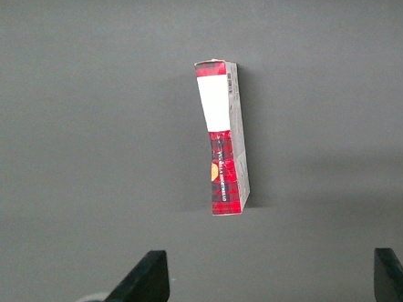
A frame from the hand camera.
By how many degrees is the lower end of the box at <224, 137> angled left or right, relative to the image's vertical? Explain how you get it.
Ends: lower <234, 214>; upper <215, 59>
Result: Right by 7°.
